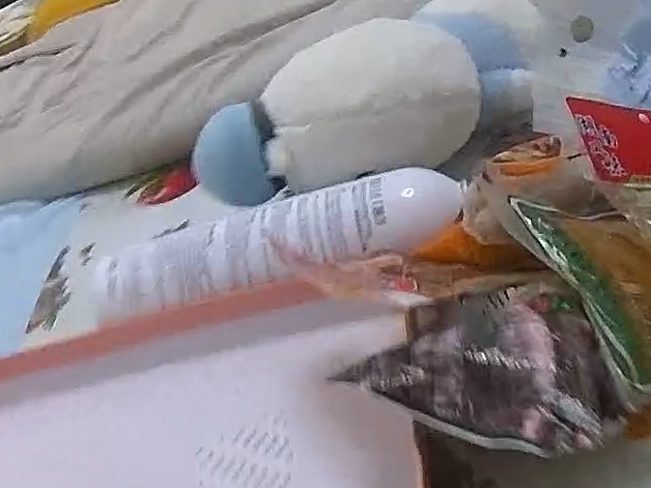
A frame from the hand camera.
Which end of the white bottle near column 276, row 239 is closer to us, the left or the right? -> Right.
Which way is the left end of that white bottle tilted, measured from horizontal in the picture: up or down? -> Down.
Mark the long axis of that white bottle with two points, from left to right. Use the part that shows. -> column 95, row 294 and column 463, row 193
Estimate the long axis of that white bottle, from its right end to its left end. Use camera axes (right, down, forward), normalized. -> (-0.95, 0.23, 0.19)
